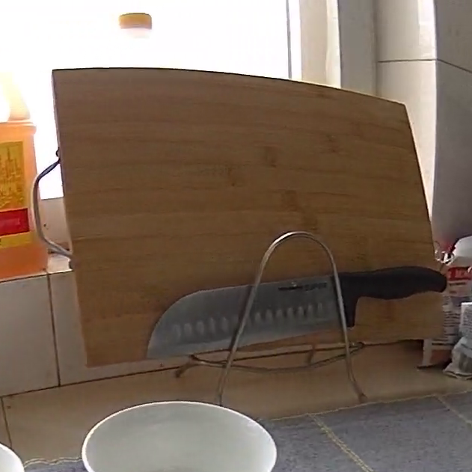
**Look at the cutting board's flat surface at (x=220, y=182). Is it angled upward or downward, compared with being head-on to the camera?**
upward

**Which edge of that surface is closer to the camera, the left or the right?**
the left edge

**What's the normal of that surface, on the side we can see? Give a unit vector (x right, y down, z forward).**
x=0.41, y=-0.23, z=-0.88

